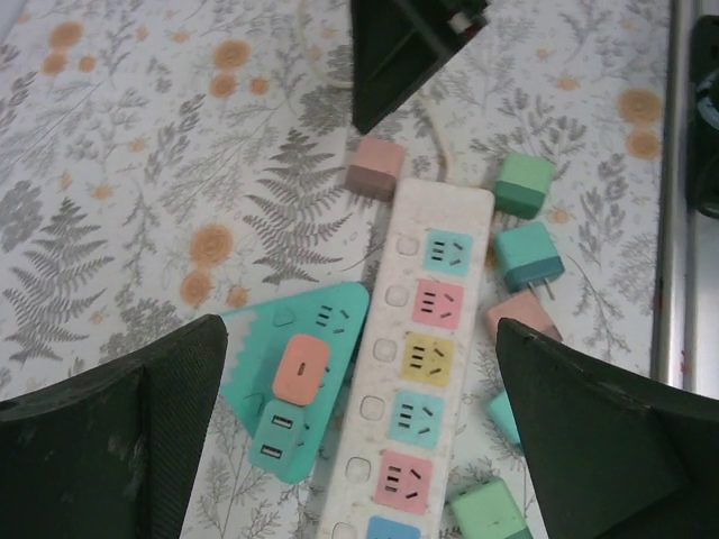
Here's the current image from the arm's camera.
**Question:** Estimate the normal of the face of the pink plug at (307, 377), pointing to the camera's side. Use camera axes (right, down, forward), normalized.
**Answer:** x=0.03, y=-0.26, z=-0.96

